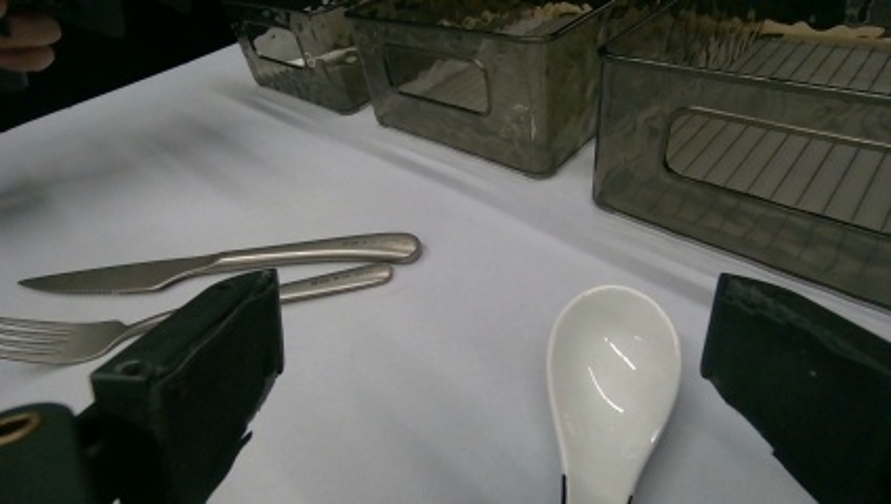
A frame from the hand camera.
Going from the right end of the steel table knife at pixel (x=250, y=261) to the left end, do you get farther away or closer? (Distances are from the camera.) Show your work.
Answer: Ends: left (x=21, y=291); right (x=420, y=238)
Axis, right to left (right, down, forward): x=-0.99, y=0.13, z=0.11
Result: Farther away
